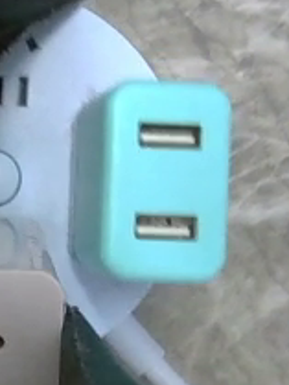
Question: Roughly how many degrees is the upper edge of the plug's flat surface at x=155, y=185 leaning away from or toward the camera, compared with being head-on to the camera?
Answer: 0°

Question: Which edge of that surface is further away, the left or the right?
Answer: right

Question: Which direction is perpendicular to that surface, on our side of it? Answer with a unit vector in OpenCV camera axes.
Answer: x=0.22, y=0.00, z=-0.98

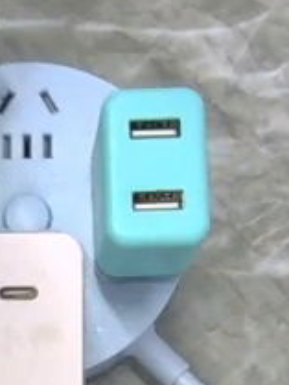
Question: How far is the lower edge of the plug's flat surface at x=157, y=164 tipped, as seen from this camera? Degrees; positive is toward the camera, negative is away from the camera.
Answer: 19

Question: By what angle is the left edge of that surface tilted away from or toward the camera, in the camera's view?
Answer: toward by 6°

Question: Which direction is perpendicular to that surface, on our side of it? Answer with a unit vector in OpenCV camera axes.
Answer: x=0.09, y=-0.30, z=-0.95

